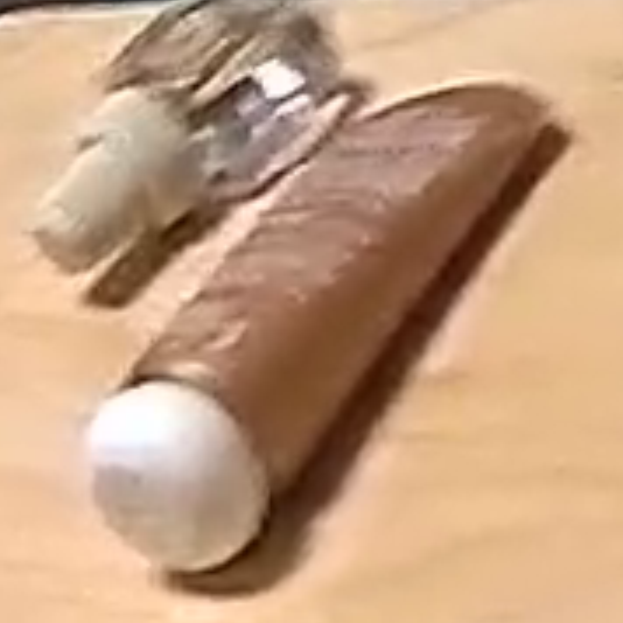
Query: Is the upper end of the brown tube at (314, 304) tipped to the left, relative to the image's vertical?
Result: no
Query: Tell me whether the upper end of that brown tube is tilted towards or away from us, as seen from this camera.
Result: away from us
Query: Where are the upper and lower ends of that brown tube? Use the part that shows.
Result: (511, 73) and (126, 540)
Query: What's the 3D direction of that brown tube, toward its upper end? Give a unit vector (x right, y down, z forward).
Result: (0.51, -0.58, 0.63)
